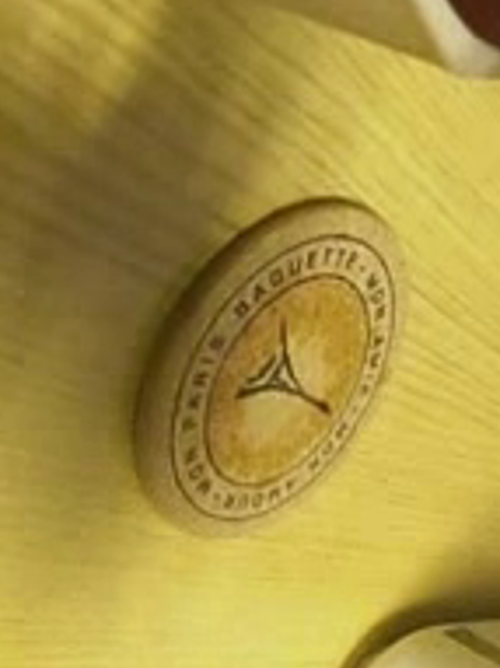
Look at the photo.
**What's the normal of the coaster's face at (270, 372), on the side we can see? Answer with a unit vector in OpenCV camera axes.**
x=0.74, y=0.33, z=-0.59

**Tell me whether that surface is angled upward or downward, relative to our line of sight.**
Downward.

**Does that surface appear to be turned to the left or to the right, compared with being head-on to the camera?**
To the right.

